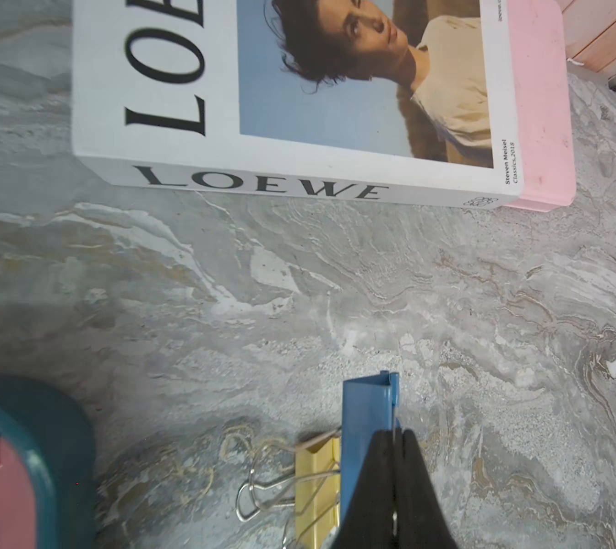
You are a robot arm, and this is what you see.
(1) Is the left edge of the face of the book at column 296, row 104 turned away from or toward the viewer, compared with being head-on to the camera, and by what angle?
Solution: 10 degrees toward
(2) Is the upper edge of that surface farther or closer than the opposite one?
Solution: Farther
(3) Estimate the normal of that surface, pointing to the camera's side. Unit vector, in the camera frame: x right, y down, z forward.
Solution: (0.15, -0.09, -0.98)
